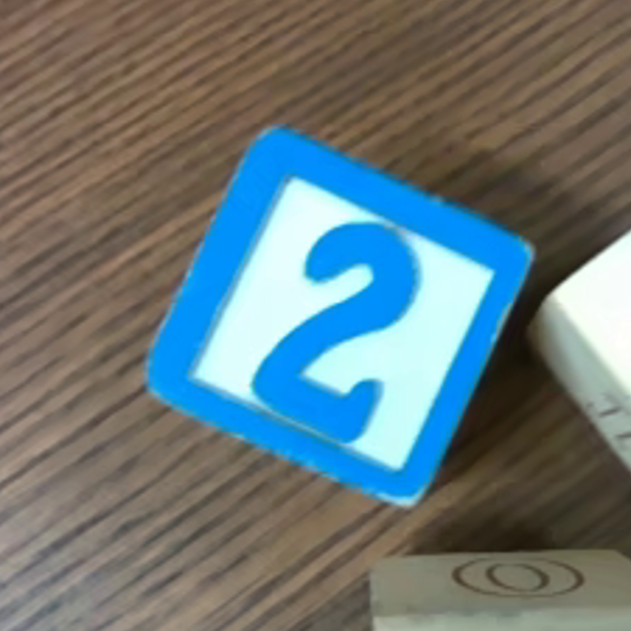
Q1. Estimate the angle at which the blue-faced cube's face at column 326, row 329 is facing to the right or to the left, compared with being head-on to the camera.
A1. Left by 5 degrees.

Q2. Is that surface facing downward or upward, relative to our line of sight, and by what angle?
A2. Up by 9 degrees.

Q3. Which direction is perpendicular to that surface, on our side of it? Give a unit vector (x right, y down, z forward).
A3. [-0.09, -0.17, -0.98]

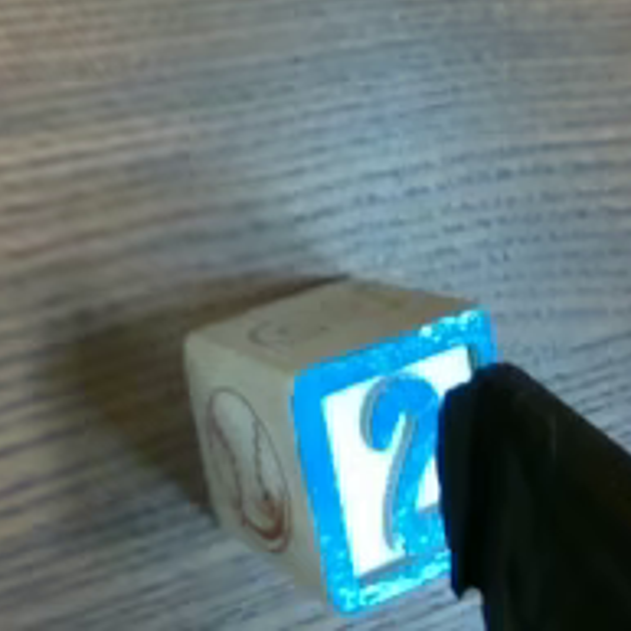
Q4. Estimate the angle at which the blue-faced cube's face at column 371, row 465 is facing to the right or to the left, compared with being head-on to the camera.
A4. Right by 32 degrees.

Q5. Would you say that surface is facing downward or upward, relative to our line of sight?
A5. Down.

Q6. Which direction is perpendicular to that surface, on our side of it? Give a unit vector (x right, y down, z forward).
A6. [0.48, 0.12, -0.87]

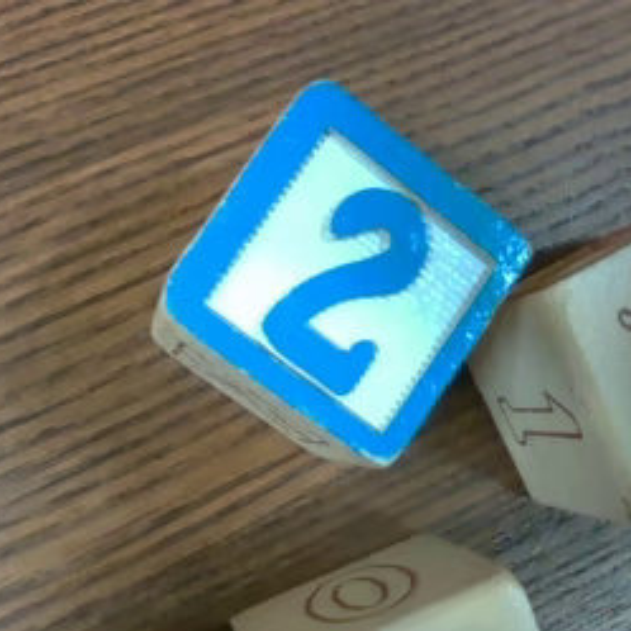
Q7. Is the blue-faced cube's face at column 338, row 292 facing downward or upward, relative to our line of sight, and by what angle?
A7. Up by 8 degrees.

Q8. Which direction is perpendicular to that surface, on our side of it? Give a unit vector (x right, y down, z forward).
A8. [0.22, -0.11, -0.97]

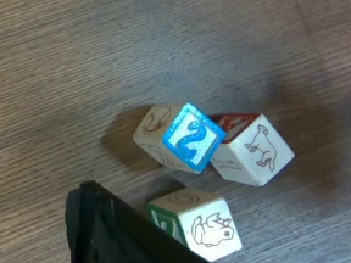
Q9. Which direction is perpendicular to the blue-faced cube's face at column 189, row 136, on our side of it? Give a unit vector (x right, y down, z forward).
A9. [0.57, 0.02, -0.82]

